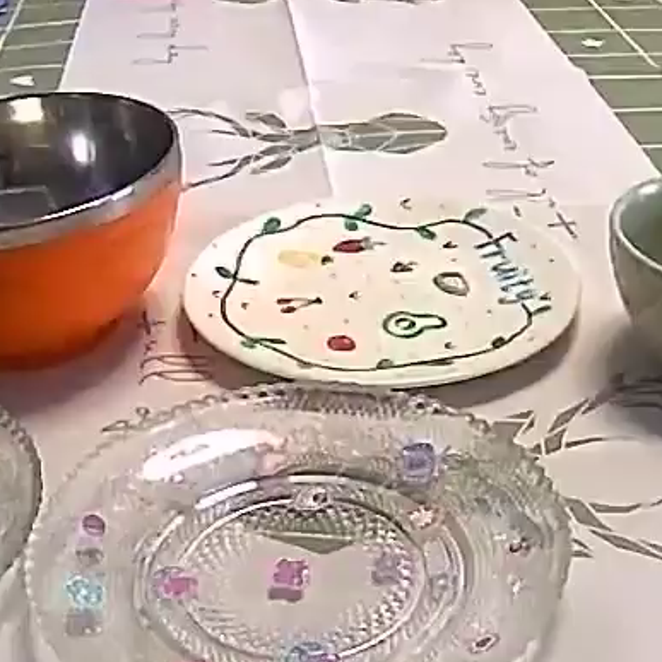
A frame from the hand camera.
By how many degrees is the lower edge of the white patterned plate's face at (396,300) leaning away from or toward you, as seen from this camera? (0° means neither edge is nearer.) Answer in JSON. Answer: {"direction": "toward", "degrees": 60}
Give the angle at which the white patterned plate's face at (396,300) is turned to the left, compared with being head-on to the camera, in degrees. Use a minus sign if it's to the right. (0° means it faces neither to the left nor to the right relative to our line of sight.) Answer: 2
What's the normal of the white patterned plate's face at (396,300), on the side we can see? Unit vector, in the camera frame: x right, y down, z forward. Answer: (-0.05, -0.85, -0.53)
